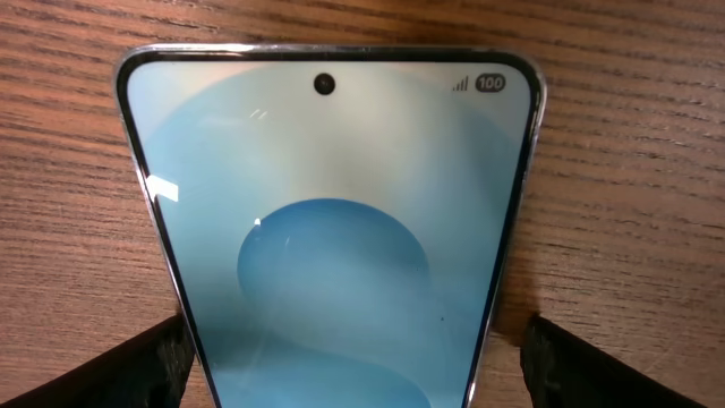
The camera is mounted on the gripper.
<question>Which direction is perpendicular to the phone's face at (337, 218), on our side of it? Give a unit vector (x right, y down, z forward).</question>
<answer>x=-0.01, y=0.46, z=-0.89</answer>
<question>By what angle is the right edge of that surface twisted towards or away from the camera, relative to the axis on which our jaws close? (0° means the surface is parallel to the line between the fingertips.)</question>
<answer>0 deg.</answer>
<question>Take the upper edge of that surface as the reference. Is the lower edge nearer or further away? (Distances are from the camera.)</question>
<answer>Further away.</answer>
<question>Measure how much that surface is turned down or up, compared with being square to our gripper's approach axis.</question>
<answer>Down by 2 deg.</answer>
